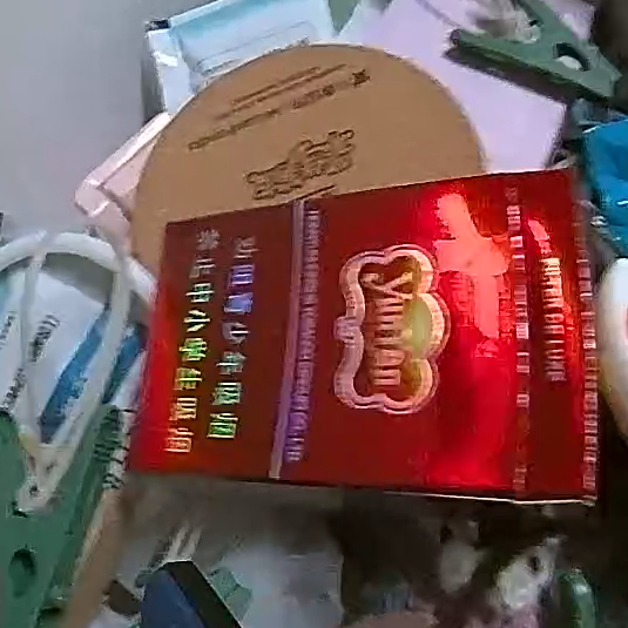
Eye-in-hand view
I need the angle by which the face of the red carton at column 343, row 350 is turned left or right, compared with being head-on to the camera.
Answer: left by 16 degrees
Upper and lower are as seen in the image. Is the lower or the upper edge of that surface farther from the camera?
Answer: upper
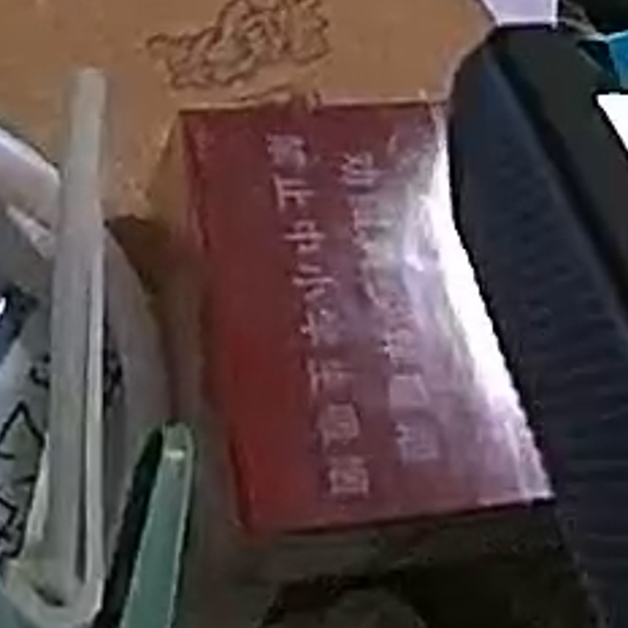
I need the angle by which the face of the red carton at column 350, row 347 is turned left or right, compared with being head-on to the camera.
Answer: right by 20 degrees
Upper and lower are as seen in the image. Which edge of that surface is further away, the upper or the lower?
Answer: upper
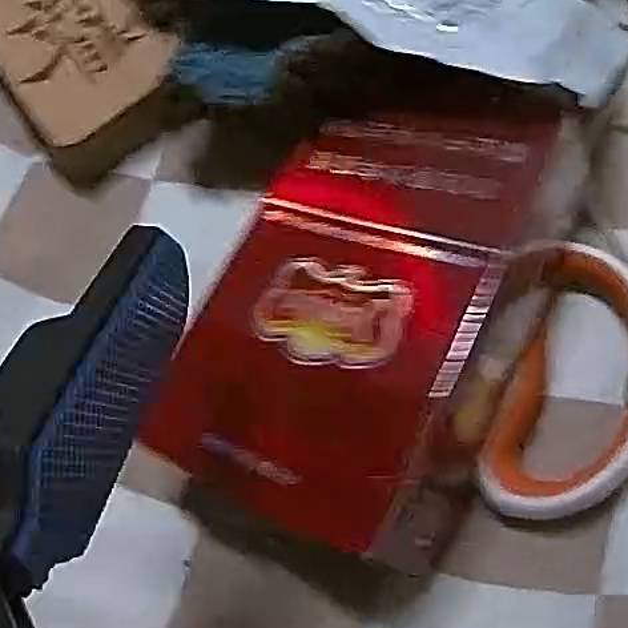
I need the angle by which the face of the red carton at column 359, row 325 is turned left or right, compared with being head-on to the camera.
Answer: left by 22 degrees
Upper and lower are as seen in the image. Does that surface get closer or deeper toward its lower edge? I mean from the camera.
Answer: closer
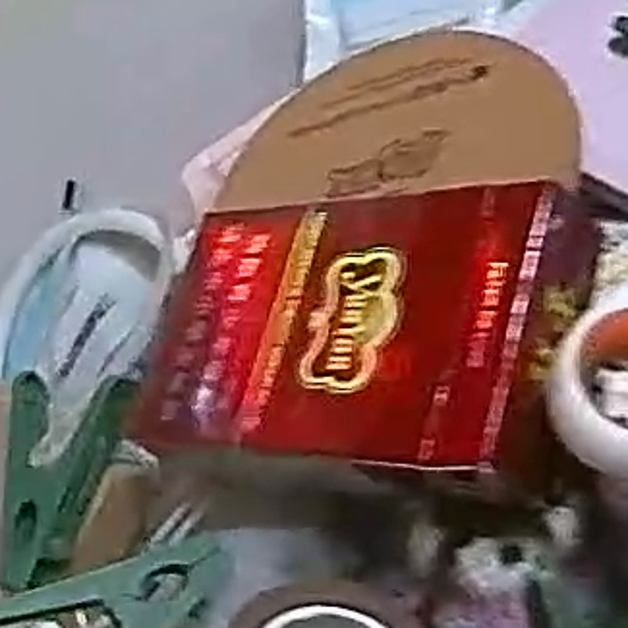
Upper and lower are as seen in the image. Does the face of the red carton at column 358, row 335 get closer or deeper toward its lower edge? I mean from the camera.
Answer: closer
